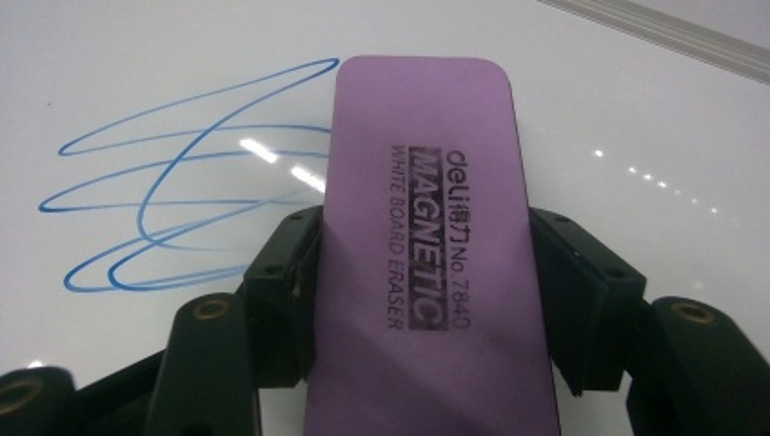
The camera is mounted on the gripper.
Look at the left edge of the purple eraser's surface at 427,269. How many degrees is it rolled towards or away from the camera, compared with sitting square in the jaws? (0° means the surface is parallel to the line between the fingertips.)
0 degrees.
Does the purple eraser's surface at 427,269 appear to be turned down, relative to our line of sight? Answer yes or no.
No.
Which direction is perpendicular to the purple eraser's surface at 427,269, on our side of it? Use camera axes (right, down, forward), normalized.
x=0.00, y=-0.32, z=-0.95
